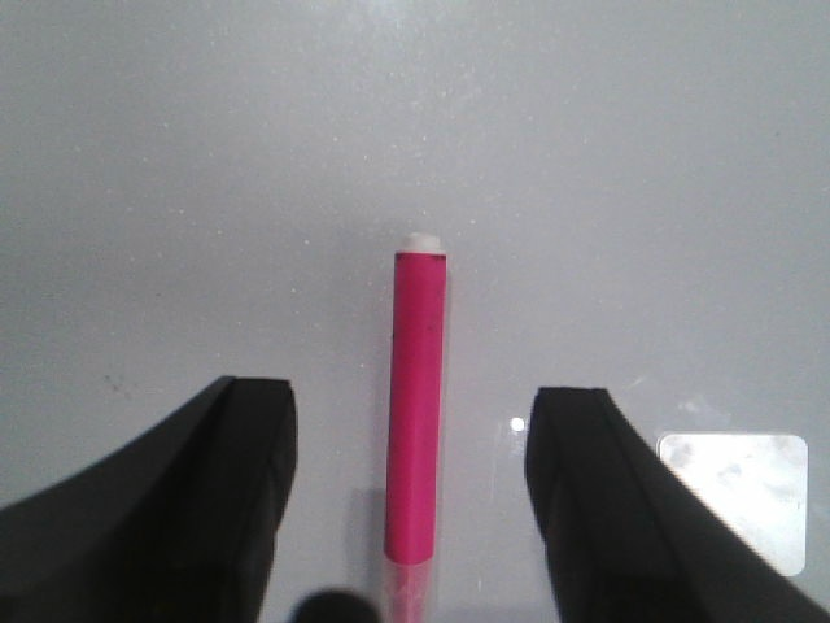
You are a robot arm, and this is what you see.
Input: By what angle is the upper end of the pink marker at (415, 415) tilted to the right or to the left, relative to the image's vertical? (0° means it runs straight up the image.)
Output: Right by 2°.
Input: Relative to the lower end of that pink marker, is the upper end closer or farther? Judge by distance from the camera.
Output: Closer.
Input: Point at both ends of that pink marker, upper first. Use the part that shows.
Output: (423, 234) and (407, 622)
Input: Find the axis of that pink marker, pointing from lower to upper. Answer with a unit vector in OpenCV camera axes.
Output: x=0.04, y=-0.99, z=-0.13
